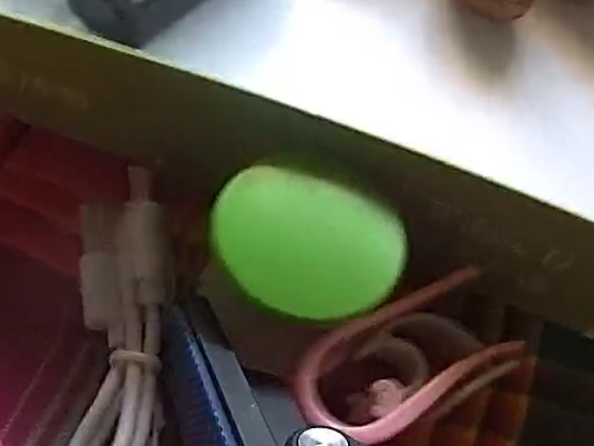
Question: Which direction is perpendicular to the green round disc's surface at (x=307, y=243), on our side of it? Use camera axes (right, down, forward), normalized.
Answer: (0.18, -0.51, -0.84)

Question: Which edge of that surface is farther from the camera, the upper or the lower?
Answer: Upper

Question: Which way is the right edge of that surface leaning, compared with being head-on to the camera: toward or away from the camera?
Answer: Away

